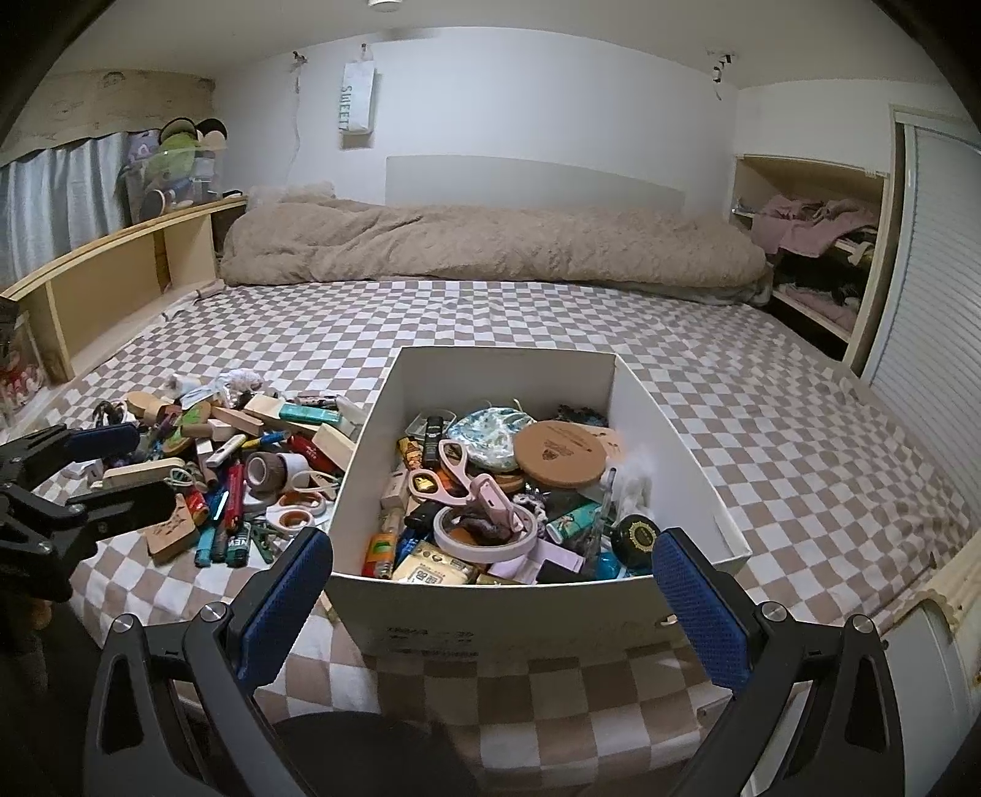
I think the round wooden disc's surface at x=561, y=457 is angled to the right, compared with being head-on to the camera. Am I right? yes
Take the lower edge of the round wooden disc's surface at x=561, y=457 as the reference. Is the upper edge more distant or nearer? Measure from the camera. more distant
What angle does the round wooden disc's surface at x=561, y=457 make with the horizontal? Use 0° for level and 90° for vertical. 3 degrees
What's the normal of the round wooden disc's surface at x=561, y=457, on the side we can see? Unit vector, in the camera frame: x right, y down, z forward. [0.07, -0.83, -0.56]
